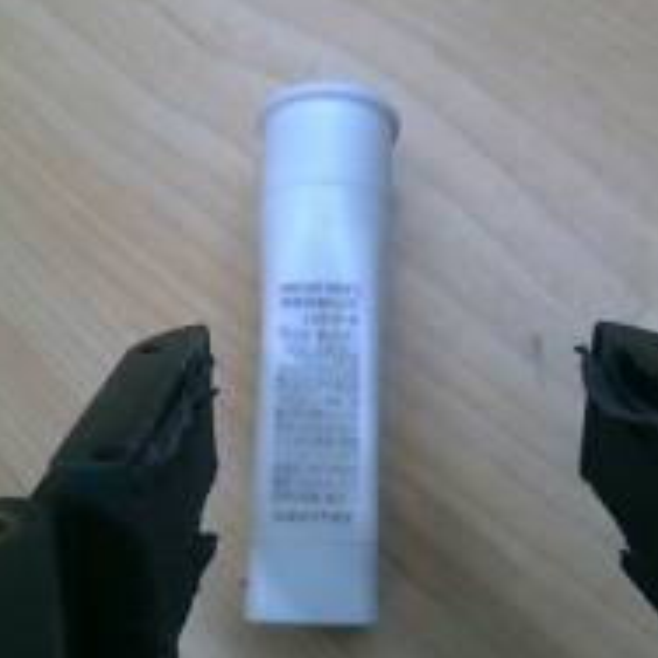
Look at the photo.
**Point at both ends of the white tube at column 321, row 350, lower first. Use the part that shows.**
column 314, row 623 and column 328, row 82

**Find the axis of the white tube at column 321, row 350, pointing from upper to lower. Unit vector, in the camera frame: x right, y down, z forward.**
x=-0.02, y=0.97, z=-0.25

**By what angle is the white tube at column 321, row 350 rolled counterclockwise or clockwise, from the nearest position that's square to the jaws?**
CW by 1°

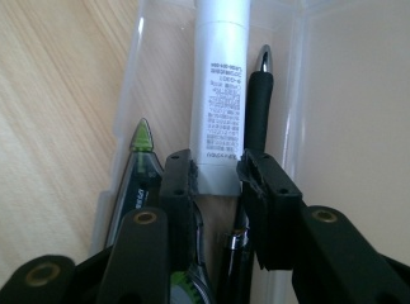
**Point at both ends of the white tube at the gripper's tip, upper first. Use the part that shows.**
column 223, row 0 and column 214, row 194

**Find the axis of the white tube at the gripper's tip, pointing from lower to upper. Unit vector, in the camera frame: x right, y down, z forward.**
x=0.05, y=-1.00, z=-0.03

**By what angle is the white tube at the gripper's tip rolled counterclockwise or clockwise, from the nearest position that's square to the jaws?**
CW by 2°

